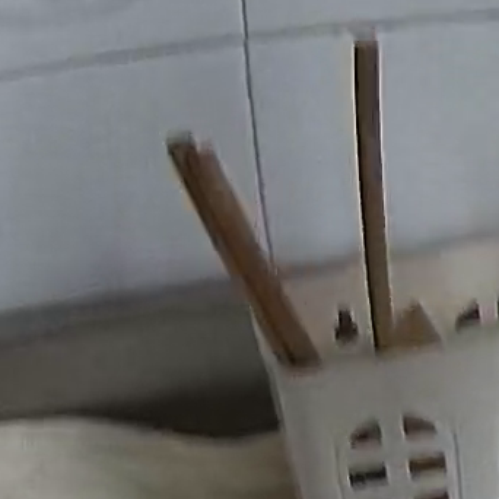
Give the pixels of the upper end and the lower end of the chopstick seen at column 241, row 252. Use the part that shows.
column 180, row 132 and column 307, row 369
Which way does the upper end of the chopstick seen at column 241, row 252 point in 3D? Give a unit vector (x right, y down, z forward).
(-0.35, -0.65, -0.68)
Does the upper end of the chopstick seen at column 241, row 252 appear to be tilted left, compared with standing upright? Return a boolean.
true
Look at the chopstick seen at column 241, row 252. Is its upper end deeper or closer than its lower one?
closer
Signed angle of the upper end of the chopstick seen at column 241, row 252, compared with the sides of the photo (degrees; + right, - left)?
-28
